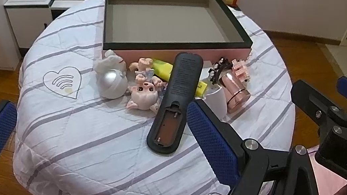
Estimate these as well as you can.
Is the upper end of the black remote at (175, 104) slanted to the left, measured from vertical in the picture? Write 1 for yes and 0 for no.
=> 0
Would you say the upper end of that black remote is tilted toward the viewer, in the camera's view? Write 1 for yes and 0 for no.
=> 0
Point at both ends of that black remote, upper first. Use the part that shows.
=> (191, 52) and (156, 153)
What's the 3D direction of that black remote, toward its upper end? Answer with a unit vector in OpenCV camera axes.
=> [0.30, -0.91, 0.29]
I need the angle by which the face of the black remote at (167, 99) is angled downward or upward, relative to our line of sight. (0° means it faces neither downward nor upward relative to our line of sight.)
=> up by 17 degrees
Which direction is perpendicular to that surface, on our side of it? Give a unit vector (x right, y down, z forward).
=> [0.01, -0.31, -0.95]
